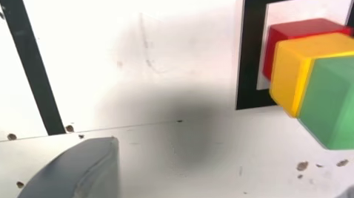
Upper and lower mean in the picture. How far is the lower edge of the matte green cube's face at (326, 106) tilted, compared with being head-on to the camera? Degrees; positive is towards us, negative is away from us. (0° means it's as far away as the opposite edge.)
-7

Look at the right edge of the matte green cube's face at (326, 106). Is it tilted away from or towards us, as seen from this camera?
Towards

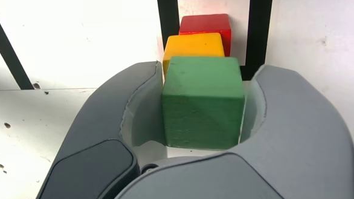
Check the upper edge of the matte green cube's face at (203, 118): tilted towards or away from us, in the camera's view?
Towards

